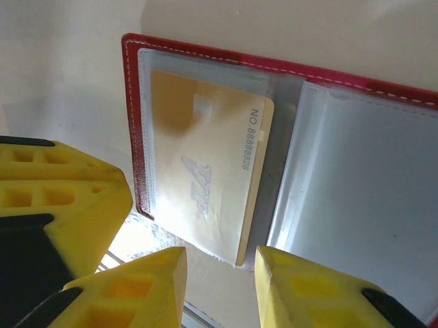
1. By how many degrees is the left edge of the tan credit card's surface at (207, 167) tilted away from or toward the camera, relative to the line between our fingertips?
away by 33°
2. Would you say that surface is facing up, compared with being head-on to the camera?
no
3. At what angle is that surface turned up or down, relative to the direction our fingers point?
down by 1°
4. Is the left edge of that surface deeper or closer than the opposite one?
deeper
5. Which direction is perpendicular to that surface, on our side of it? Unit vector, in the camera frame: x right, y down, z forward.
[-0.55, 0.39, -0.74]
